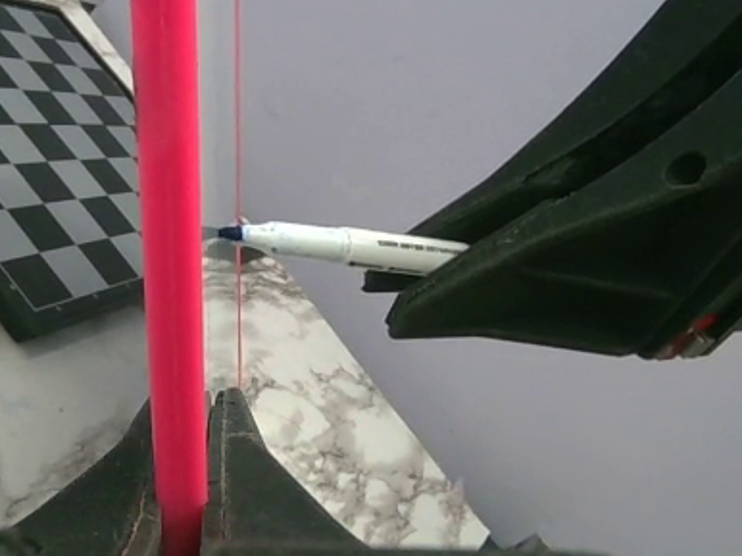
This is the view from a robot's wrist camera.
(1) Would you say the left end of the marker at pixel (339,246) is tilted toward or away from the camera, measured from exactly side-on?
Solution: toward the camera
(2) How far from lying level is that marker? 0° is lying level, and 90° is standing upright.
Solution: 19°
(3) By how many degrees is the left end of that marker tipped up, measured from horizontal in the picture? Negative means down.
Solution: 7
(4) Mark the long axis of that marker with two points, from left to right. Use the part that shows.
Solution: (218,231) and (464,262)
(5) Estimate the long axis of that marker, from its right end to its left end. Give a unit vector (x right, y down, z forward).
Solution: (-0.80, -0.09, -0.59)
